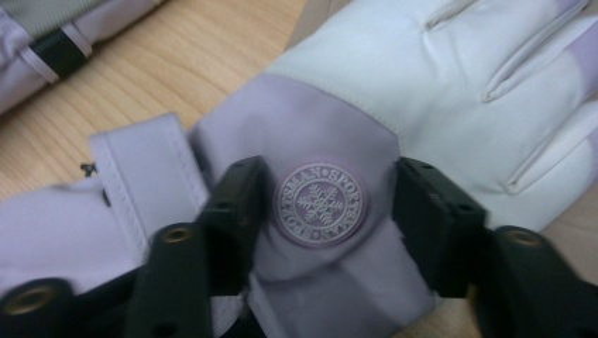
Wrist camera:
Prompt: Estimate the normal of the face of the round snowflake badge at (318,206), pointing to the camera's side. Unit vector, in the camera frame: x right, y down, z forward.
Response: x=-0.06, y=-0.06, z=-1.00

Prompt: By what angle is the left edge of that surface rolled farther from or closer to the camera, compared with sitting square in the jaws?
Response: Farther by 4 degrees.

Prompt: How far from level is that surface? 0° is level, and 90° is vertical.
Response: 19 degrees.

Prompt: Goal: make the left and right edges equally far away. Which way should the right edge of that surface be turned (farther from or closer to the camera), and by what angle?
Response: 0 degrees.

